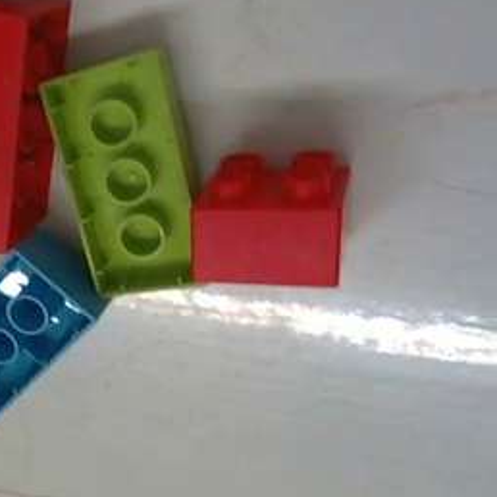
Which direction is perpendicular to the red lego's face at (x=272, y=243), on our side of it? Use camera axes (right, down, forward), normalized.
(-0.13, 0.37, -0.92)
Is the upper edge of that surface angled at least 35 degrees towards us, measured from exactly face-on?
No
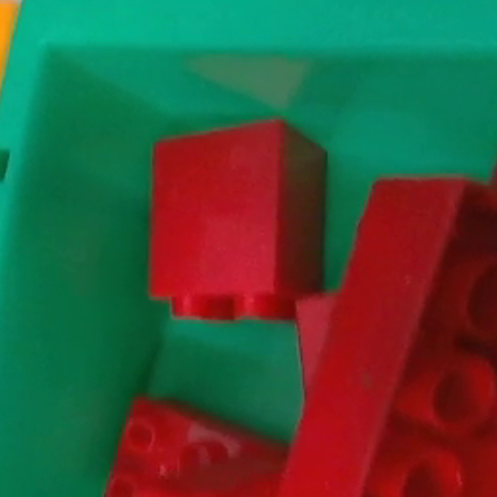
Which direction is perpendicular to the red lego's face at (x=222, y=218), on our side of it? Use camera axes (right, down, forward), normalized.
(-0.39, -0.10, -0.92)
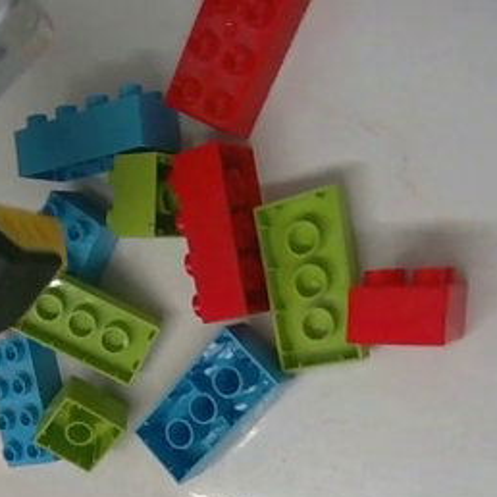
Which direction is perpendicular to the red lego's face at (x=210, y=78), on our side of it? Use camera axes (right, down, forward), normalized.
(-0.39, -0.02, -0.92)
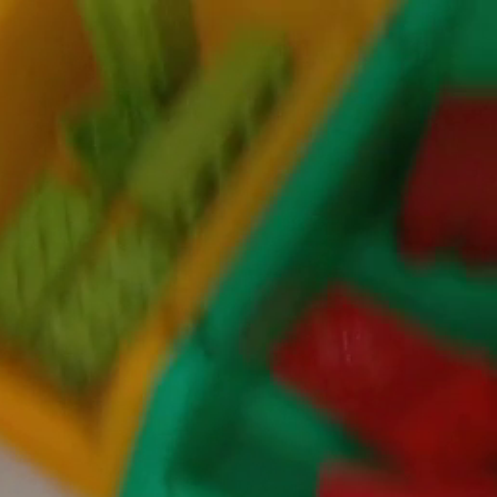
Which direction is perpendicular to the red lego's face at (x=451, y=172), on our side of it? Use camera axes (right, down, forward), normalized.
(-0.16, -0.41, -0.90)
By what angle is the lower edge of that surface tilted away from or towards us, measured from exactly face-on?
Towards us by 28 degrees
